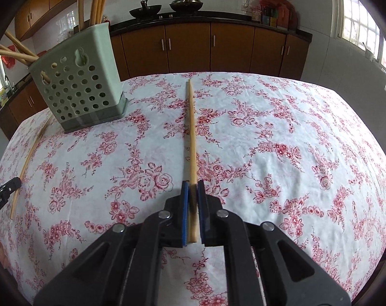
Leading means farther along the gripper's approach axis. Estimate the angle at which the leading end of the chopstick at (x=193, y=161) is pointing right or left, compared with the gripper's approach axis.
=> 1 degree left.
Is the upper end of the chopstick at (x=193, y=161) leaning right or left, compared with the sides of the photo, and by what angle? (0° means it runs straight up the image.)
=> 1 degree left.
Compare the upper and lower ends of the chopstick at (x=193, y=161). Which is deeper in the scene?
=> The upper end.
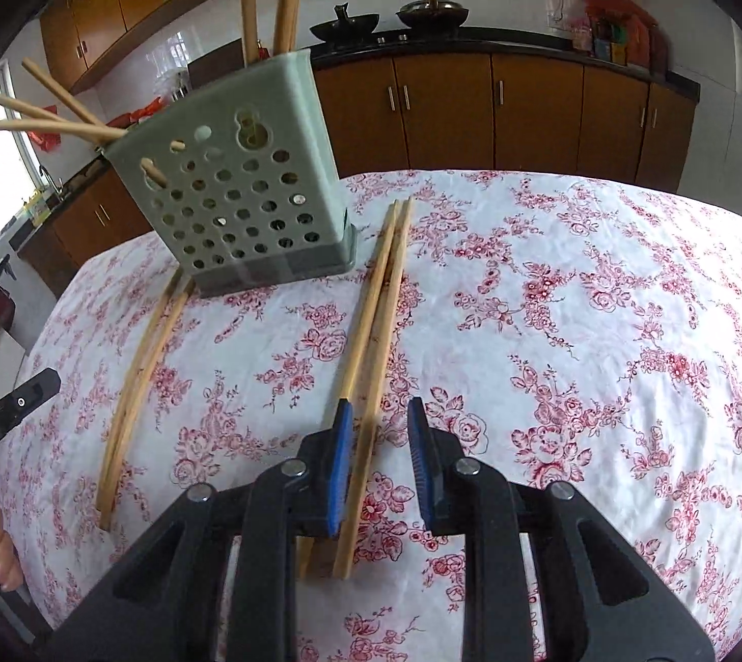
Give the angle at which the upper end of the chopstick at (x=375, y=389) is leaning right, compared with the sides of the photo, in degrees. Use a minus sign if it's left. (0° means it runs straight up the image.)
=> 10
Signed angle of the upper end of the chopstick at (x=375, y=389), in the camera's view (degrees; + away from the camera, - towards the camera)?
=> 36
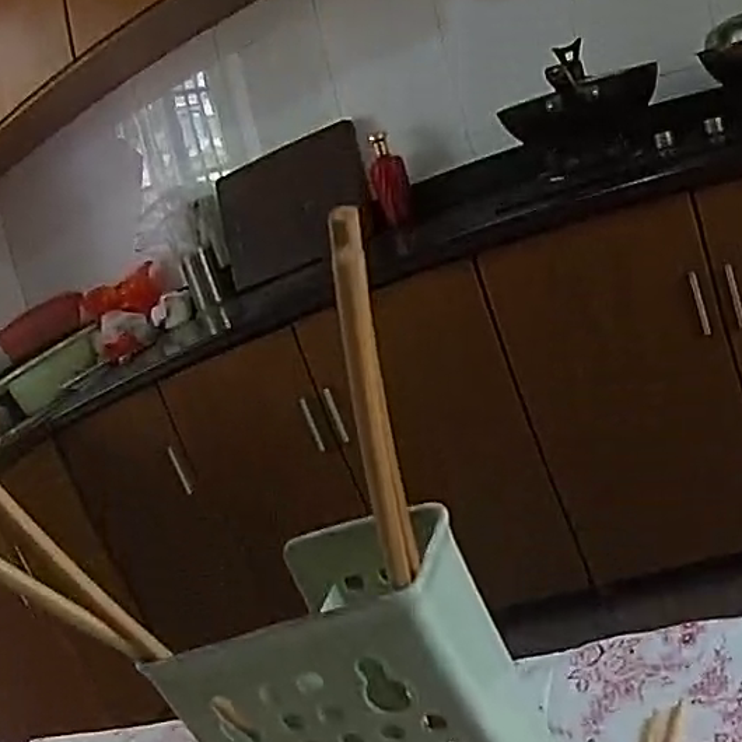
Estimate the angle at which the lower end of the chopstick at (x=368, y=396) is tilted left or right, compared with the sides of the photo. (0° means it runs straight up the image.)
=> 10 degrees right.
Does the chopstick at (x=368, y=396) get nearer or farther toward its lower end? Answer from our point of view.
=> Farther.
